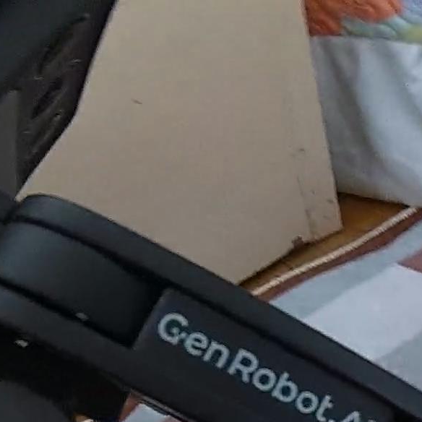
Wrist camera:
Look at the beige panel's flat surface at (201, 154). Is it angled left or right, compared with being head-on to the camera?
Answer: Right.
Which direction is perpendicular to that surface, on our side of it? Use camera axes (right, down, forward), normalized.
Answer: x=0.47, y=0.15, z=-0.87
